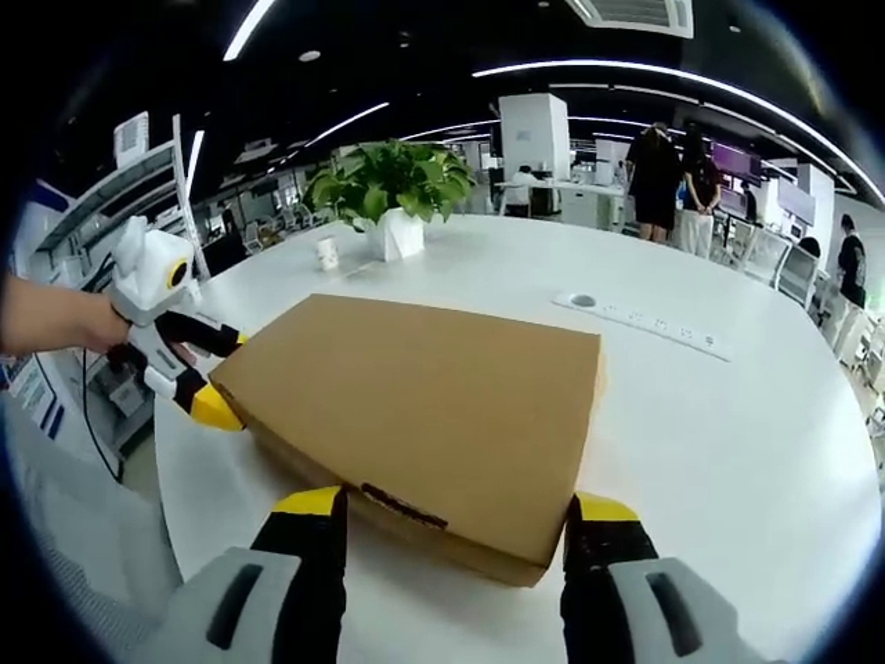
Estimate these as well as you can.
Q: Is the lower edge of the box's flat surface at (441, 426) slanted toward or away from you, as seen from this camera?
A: Toward
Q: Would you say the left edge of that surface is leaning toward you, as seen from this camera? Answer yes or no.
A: No
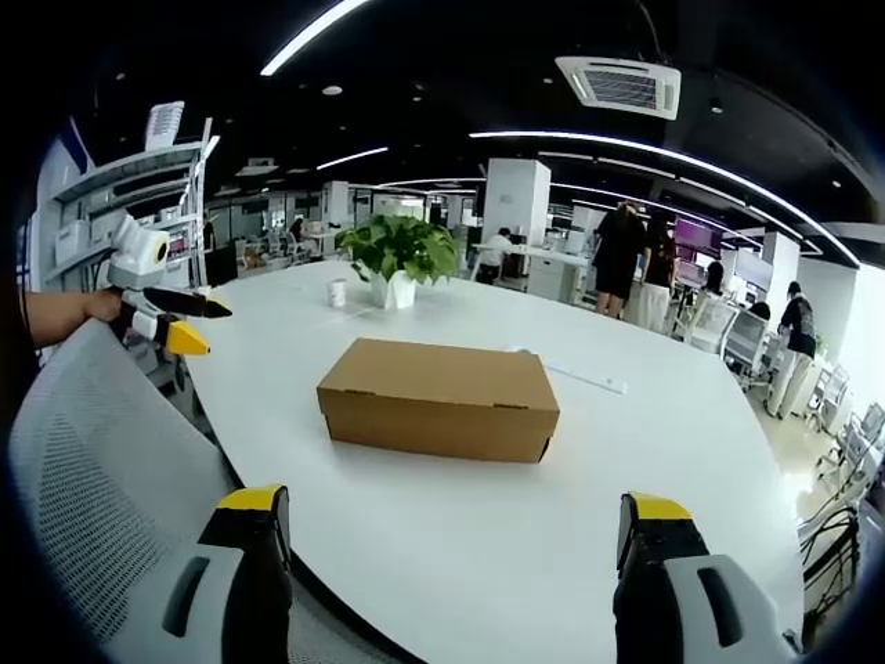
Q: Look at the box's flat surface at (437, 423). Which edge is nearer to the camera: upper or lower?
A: Upper
